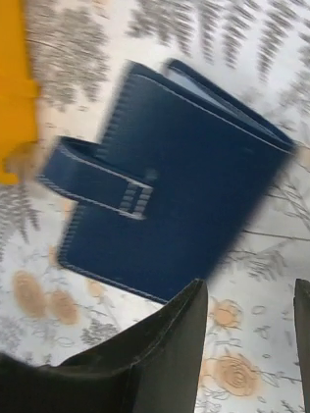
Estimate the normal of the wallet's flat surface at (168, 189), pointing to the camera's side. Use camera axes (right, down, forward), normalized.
x=-0.12, y=0.48, z=-0.87
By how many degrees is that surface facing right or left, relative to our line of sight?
6 degrees left
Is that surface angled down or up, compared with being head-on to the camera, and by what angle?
27 degrees down
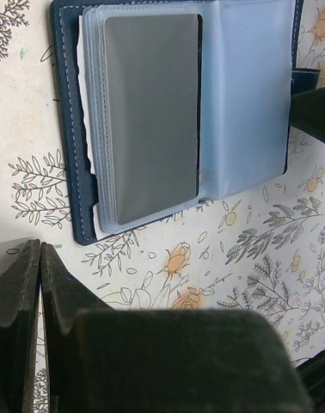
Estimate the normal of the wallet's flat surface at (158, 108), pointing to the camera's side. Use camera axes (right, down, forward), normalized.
x=0.69, y=0.23, z=-0.69
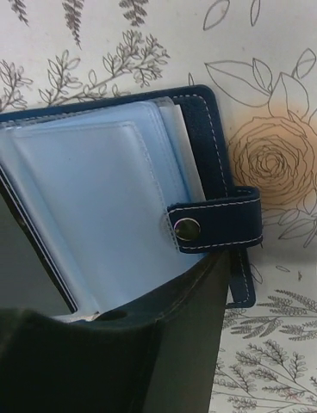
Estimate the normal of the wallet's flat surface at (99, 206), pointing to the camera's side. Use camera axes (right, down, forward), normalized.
x=-0.32, y=0.45, z=-0.83
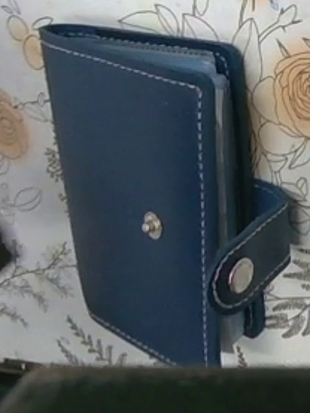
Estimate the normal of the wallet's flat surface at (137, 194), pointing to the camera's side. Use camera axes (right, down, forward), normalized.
x=-0.80, y=0.30, z=-0.52
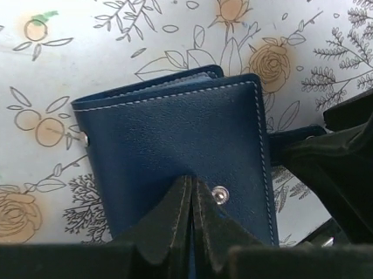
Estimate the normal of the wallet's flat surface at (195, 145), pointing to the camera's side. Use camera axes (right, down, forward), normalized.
x=0.24, y=0.21, z=-0.95
